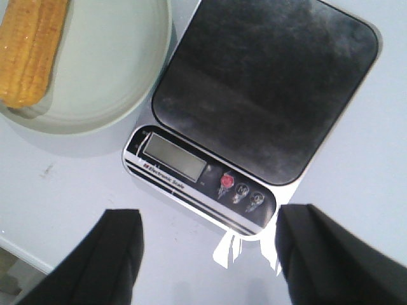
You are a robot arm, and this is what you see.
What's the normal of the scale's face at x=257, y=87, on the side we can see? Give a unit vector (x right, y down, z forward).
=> x=-0.11, y=0.12, z=-0.99
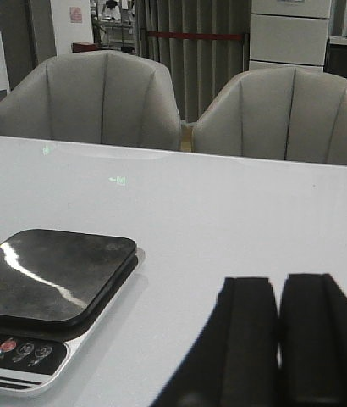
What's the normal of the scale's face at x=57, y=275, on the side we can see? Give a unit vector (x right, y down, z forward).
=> x=-0.03, y=-0.91, z=-0.41
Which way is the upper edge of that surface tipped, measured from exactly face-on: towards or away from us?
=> away
